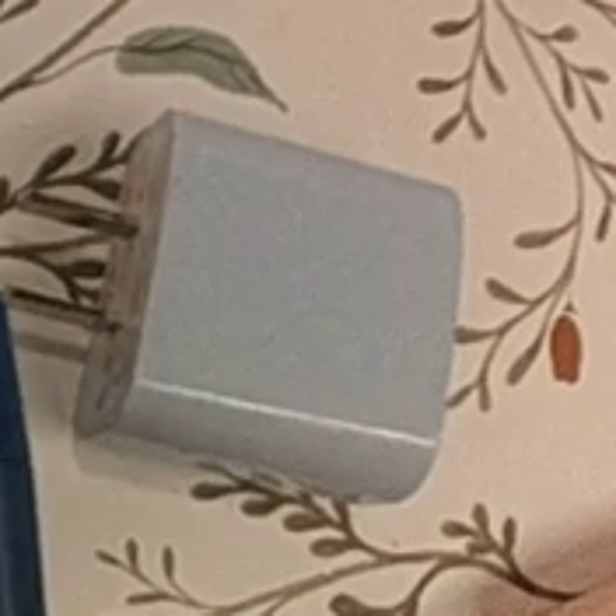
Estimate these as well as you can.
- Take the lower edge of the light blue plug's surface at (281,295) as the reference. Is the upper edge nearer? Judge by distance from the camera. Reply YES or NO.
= NO
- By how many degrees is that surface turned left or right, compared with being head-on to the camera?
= right by 24°
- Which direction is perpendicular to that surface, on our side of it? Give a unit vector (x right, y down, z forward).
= x=0.41, y=-0.18, z=-0.89
